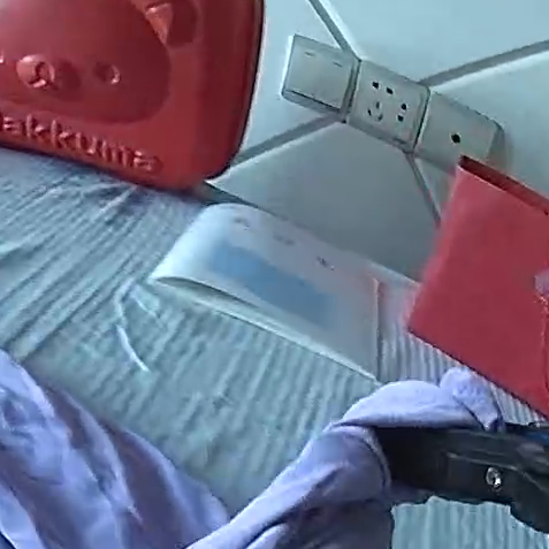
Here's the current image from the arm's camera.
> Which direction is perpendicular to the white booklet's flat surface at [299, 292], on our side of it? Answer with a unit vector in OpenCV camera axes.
x=0.43, y=-0.81, z=-0.40
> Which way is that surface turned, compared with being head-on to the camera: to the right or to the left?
Right.
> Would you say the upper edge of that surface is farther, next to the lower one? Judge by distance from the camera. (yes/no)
Yes.
